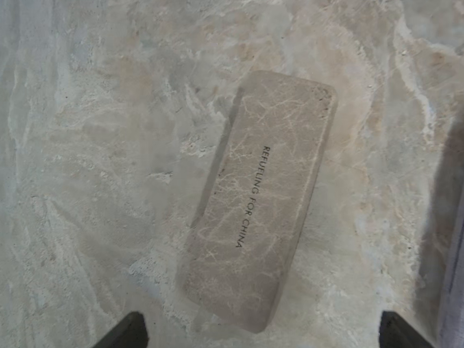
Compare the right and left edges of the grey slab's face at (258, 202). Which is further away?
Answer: left
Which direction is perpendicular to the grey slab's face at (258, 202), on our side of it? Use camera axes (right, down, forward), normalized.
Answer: (-0.37, -0.12, -0.92)
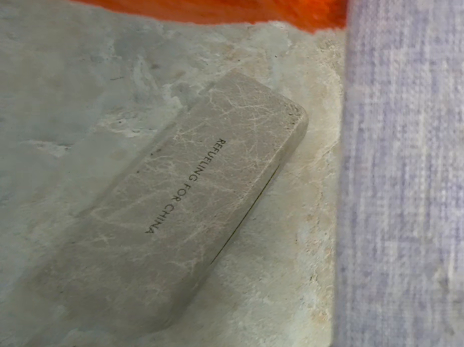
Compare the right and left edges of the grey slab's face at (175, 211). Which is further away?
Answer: left
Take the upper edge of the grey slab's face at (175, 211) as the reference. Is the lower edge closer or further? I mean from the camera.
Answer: closer
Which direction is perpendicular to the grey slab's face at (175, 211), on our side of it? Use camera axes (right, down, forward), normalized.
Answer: (-0.21, -0.32, -0.93)
